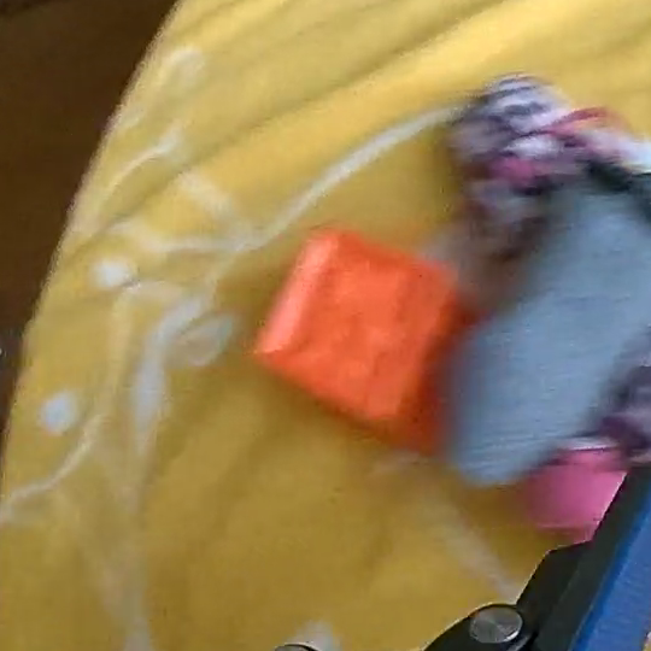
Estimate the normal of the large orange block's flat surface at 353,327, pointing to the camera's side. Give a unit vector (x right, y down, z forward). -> (-0.39, -0.36, -0.85)
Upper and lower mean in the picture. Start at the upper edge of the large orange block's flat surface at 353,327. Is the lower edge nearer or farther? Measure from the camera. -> Nearer
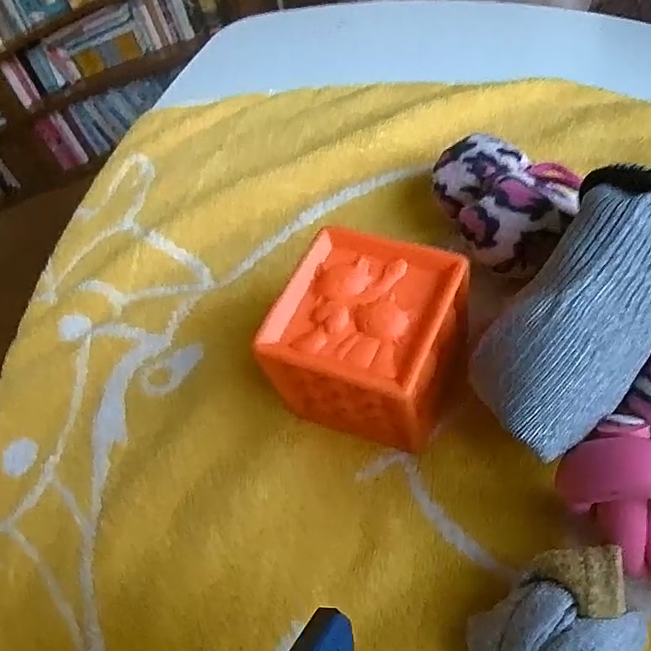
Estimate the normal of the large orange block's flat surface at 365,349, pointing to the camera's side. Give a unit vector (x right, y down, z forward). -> (-0.20, -0.54, -0.82)
